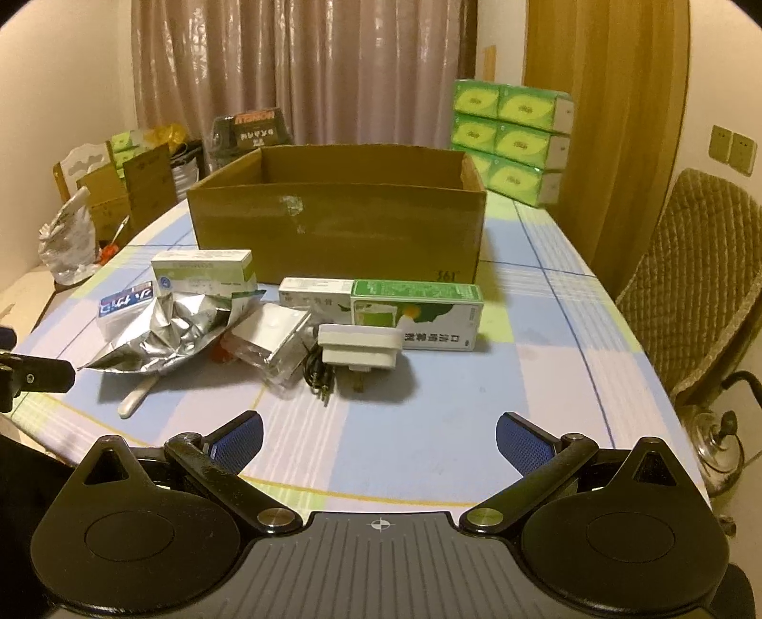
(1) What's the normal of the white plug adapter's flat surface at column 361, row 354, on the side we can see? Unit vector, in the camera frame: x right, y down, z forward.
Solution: x=-0.07, y=-0.13, z=-0.99
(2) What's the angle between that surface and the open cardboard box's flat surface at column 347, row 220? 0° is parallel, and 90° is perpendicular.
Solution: 44°.
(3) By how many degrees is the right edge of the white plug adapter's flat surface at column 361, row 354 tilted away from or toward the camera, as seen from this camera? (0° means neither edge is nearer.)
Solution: Toward by 7°.
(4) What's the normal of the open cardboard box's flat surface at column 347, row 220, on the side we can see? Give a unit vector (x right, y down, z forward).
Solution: x=-0.13, y=0.59, z=-0.79
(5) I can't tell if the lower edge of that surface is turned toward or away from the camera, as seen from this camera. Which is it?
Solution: Away.
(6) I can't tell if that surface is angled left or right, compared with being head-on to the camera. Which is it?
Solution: Left.
